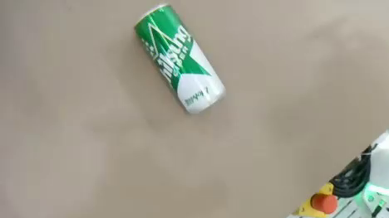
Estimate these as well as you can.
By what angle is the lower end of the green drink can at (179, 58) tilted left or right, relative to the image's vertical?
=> 33° right
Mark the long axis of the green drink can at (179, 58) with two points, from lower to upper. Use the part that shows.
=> (210, 105) and (148, 11)
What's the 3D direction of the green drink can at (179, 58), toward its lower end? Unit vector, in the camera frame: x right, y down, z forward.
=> (0.55, 0.83, 0.04)
